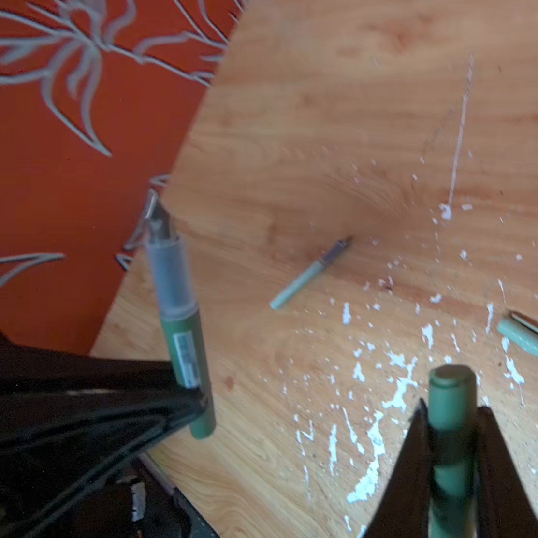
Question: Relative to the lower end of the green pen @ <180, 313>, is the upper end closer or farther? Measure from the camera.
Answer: Closer.

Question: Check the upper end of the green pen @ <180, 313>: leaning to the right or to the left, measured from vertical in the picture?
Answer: Left.

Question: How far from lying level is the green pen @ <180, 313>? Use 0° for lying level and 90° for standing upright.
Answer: 35°.

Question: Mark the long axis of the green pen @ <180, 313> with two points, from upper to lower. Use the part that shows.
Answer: <153, 190> and <208, 436>

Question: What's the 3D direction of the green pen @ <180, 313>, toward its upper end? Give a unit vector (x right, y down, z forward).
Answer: x=-0.06, y=-0.81, z=-0.58

